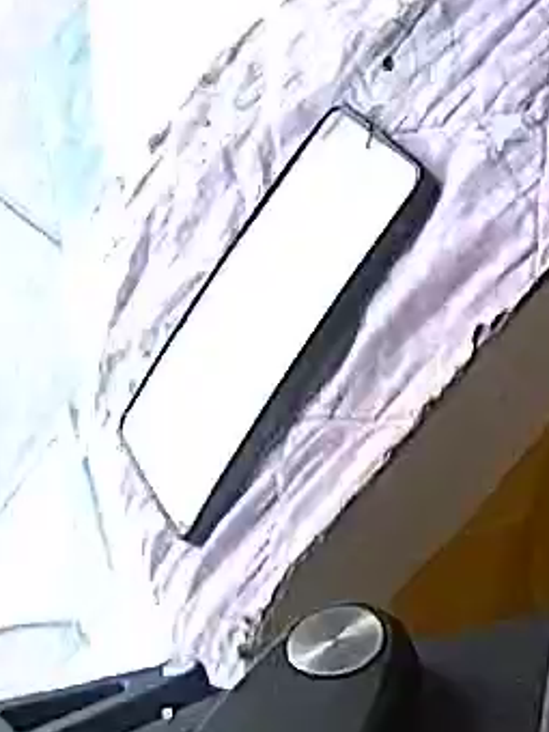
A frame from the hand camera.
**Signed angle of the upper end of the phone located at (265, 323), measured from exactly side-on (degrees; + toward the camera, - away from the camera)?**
7

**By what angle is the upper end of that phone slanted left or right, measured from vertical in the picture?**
33 deg right

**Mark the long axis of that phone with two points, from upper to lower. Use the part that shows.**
(392, 141) and (149, 509)

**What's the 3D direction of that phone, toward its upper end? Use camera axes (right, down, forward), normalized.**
[0.58, -0.80, -0.14]

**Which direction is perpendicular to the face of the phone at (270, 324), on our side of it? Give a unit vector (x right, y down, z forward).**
[-0.71, -0.41, -0.57]

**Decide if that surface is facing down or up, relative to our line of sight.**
Up

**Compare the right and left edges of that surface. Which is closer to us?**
Right

